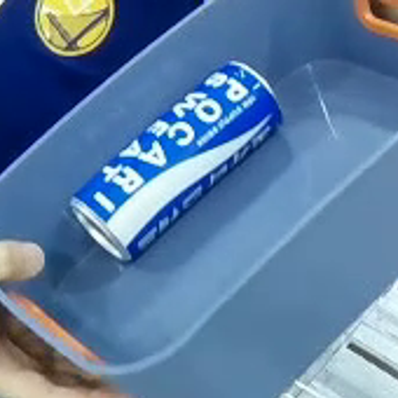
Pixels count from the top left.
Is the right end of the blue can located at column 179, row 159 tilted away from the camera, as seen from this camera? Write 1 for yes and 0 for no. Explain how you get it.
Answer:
Ends: right column 267, row 84; left column 93, row 237
Axis, left to right (right, down, forward): (0.72, -0.67, 0.20)
Result: 1
